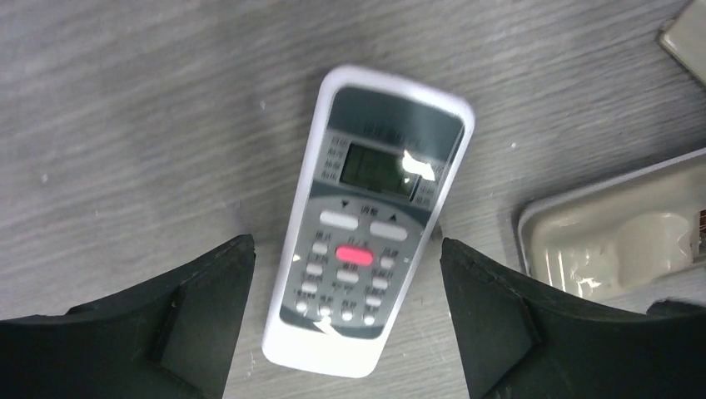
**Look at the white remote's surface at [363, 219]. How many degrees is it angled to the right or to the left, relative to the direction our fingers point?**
1 degree to the right

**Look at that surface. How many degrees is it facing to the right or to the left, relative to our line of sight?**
3 degrees to the right

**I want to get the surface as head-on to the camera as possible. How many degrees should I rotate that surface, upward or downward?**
Turn it 27 degrees upward

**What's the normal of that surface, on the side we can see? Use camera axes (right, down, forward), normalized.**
x=0.01, y=0.40, z=-0.92

